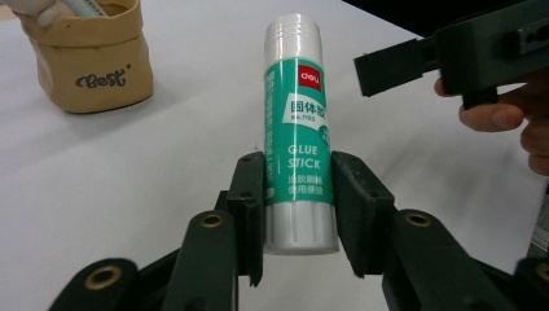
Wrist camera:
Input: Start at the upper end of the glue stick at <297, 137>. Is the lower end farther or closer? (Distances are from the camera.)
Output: closer
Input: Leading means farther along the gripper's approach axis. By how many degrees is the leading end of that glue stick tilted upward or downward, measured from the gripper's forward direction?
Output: 50° up
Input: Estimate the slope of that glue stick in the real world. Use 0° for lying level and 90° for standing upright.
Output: 20°
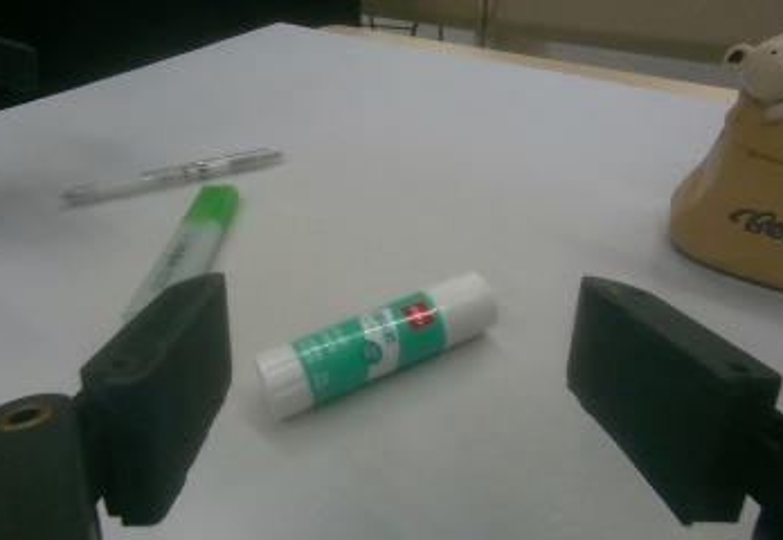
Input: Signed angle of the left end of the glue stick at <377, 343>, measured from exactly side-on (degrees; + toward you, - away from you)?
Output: 17
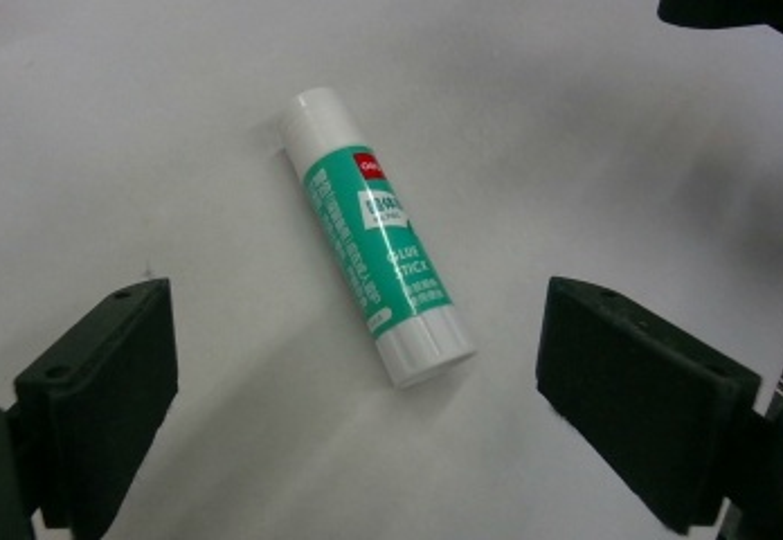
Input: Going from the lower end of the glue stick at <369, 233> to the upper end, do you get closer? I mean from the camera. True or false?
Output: false
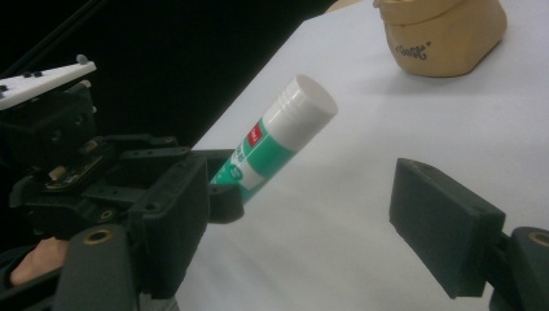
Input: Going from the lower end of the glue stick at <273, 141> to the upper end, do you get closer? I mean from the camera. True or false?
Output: true
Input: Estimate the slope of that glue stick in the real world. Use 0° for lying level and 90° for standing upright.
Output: 16°
